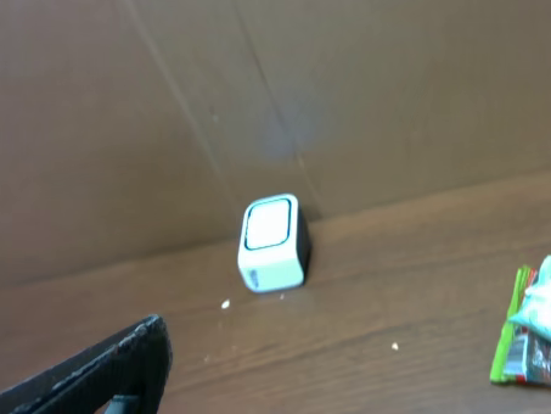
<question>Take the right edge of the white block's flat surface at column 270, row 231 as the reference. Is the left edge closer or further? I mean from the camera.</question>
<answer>further</answer>
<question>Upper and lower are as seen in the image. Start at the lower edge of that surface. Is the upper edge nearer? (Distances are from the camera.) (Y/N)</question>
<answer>N</answer>
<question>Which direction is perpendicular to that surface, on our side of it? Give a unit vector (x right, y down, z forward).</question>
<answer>[-0.43, -0.58, -0.69]</answer>
